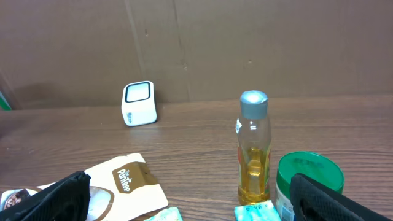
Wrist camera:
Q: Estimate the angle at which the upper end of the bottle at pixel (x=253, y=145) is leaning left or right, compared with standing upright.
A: 0°
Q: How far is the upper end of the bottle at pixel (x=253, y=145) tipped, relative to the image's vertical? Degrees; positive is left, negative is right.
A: 1
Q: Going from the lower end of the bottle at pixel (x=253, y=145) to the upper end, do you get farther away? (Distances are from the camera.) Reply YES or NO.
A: NO
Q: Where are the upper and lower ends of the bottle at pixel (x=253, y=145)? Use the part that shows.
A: (x=252, y=90) and (x=254, y=206)
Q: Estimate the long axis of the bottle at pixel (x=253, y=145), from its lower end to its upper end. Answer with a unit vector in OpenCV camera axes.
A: [-0.12, -0.93, -0.36]
